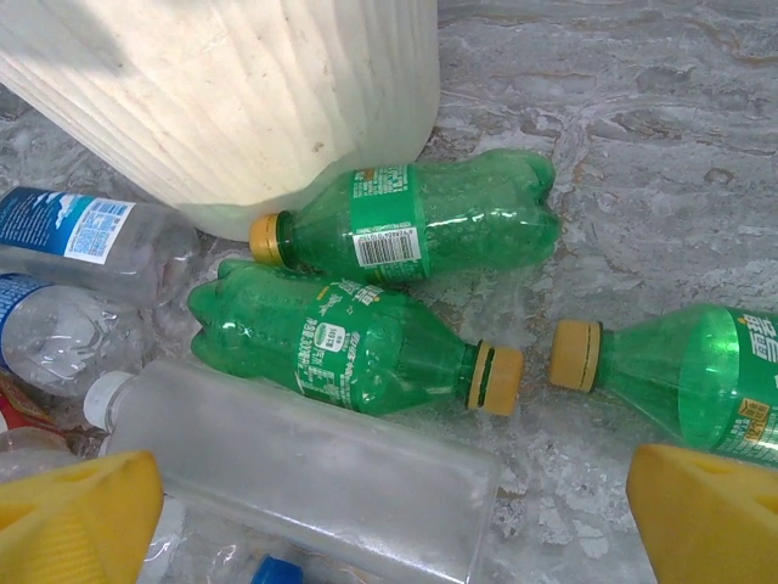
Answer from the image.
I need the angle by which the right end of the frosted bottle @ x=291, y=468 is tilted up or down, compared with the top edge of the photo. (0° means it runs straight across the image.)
Down by 23°
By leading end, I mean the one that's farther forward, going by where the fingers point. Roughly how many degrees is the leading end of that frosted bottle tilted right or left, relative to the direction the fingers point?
Left by 68°
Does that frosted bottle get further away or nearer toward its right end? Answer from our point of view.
Nearer
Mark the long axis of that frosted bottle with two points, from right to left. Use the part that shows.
x=483, y=548 and x=94, y=383
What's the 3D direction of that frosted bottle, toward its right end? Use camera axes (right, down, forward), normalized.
x=0.92, y=0.26, z=-0.28
